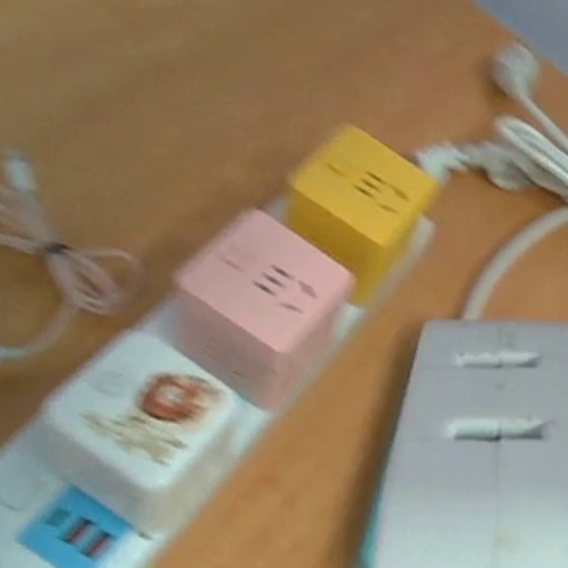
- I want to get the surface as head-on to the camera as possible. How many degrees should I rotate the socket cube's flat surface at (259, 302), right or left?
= turn it 7 degrees left
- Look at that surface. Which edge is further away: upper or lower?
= the upper edge
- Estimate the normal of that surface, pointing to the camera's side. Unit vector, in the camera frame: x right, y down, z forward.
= (0.13, -0.56, -0.82)
